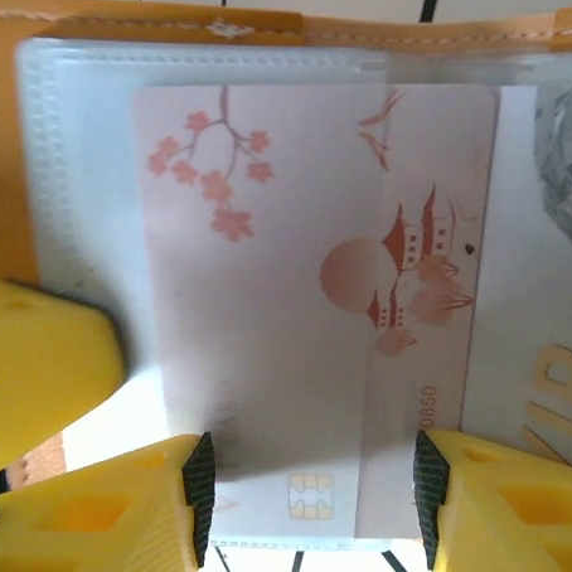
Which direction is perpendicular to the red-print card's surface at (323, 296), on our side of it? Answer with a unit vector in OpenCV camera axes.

[-0.09, 0.40, -0.91]

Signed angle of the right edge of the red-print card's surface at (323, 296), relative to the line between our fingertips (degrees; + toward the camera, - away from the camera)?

3

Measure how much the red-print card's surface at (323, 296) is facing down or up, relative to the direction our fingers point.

4 degrees up.

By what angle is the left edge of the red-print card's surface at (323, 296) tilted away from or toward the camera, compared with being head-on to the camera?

1 degree away from the camera.

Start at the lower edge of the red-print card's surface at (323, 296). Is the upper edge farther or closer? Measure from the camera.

Closer.

